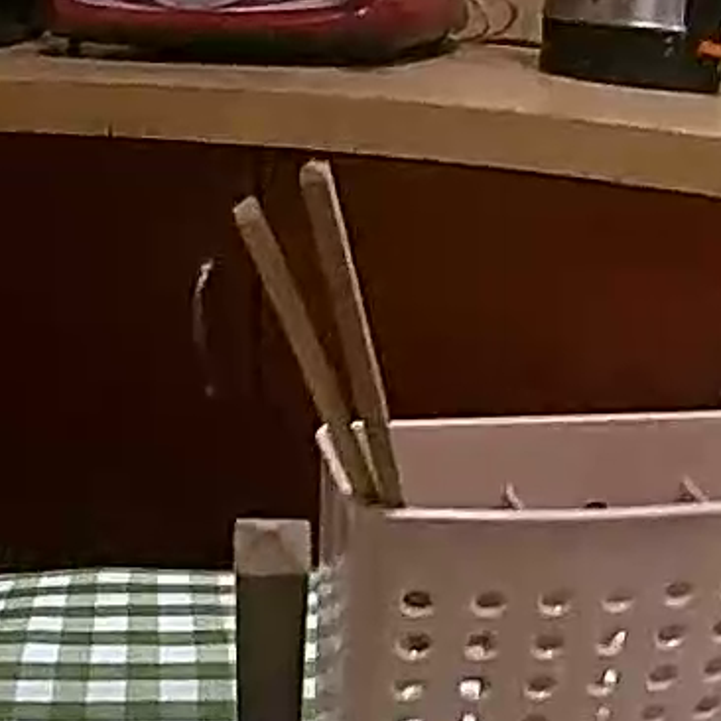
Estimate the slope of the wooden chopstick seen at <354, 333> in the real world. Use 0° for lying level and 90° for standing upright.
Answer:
64°
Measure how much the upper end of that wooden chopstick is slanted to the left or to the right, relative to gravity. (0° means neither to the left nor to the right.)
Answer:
to the left by 13°
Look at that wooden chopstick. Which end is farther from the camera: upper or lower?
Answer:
the lower end
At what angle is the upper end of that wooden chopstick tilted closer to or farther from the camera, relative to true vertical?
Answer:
closer to the camera by 24°
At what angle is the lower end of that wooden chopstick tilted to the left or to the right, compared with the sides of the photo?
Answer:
to the right by 13°
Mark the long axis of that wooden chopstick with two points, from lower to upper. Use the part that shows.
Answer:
<393, 506> and <312, 159>
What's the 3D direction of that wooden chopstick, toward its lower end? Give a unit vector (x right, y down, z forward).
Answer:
x=0.17, y=0.73, z=0.67
